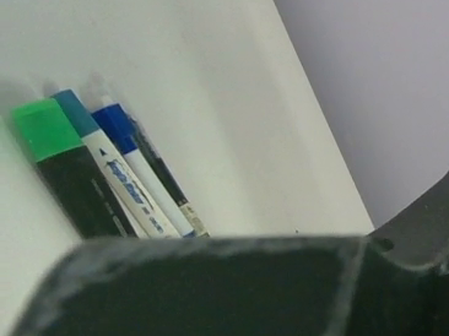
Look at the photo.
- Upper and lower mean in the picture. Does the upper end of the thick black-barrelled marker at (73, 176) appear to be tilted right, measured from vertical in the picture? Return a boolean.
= False
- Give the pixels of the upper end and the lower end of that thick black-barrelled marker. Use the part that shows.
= (31, 102) and (113, 246)
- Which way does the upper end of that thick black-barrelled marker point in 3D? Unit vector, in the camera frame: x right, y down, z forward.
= x=-0.44, y=-0.90, z=-0.03
